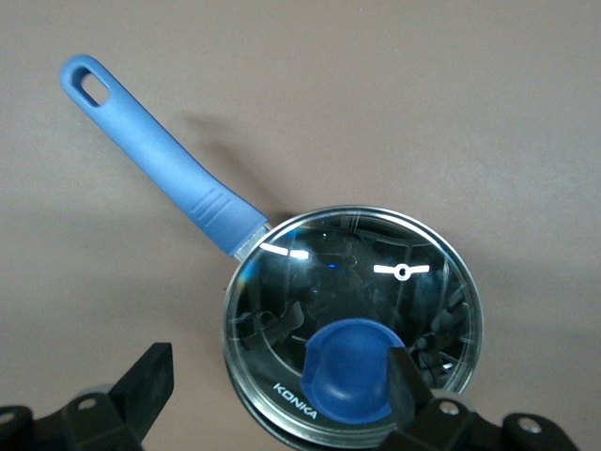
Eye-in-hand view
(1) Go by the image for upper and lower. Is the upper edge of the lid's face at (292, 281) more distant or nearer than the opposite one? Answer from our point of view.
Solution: Nearer.
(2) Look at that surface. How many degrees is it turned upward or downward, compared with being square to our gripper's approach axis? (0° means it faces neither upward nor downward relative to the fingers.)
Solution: Downward by 5 degrees.
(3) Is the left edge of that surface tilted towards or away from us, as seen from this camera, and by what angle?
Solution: Away from us by 10 degrees.
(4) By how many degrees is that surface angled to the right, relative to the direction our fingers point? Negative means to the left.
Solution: -7
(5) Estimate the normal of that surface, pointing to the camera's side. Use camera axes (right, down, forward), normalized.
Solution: (-0.14, 0.16, -0.98)
